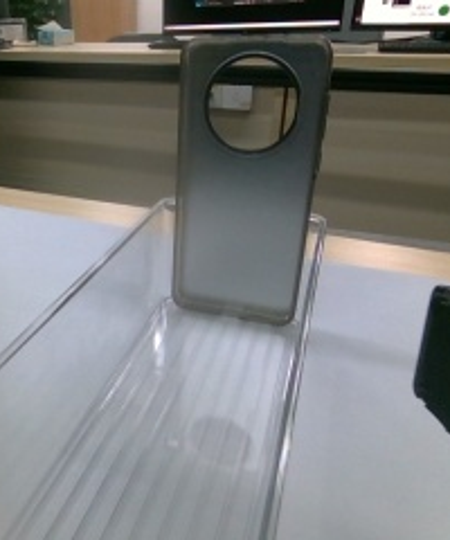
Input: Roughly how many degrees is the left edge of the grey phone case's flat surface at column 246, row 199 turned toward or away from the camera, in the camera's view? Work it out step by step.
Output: Normal (right, down, forward): x=-0.20, y=0.40, z=-0.89
Result: 9° away from the camera.
